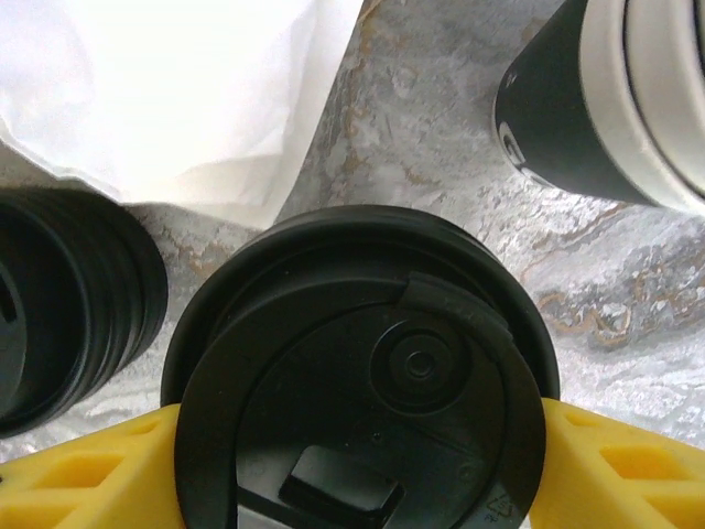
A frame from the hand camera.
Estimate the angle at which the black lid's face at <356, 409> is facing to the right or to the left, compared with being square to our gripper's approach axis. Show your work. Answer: Normal (right, down, forward): x=0.01, y=0.18, z=-0.98
Fingers: x=0.00, y=-0.42, z=0.91
Result: 1 degree right
